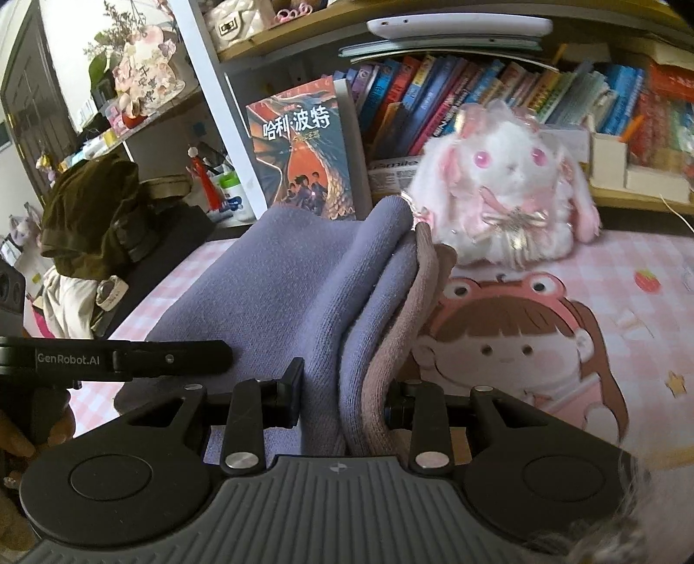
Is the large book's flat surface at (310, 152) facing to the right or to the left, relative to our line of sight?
to the left
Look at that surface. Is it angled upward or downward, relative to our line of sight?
downward
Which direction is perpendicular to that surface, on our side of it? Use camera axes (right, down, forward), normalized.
x=-0.53, y=0.42, z=-0.73
